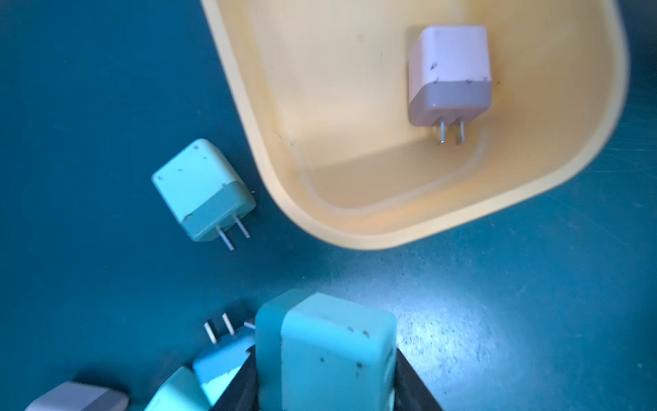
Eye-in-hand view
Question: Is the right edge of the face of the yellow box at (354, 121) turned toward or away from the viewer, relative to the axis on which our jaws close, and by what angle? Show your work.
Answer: Normal (right, down, forward): x=0.02, y=-0.02, z=-1.00
Line between the fingertips: x=1.00, y=0.00, z=0.01
Result: Away by 1 deg

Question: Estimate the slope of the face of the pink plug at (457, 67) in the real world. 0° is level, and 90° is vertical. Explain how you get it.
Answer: Normal (right, down, forward): x=0.01, y=-0.09, z=-1.00
Up: x=0.02, y=-0.01, z=-1.00
Result: 5 deg

